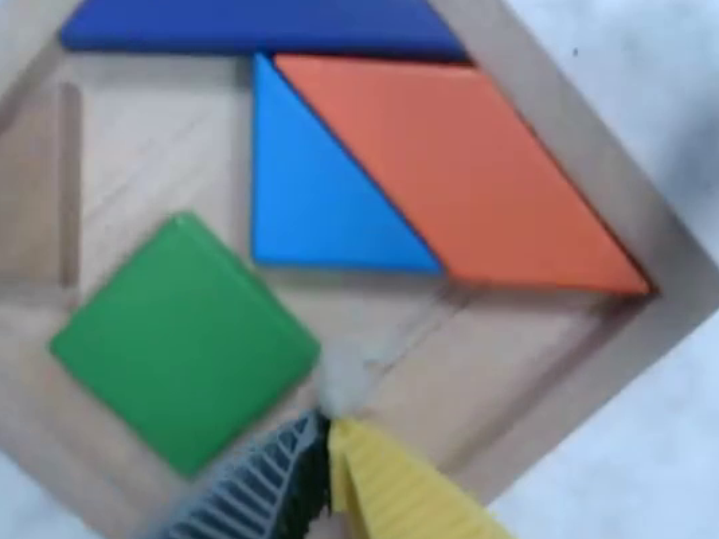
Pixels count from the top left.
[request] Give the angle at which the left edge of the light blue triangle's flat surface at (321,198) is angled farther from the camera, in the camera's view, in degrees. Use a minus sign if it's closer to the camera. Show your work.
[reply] Normal (right, down, forward): x=0.00, y=0.10, z=-1.00
Result: 3
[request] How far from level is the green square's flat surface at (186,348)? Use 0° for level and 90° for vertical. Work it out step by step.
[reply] Normal (right, down, forward): x=0.00, y=0.12, z=-0.99
Up: x=0.01, y=0.11, z=-0.99
Result: 1 deg
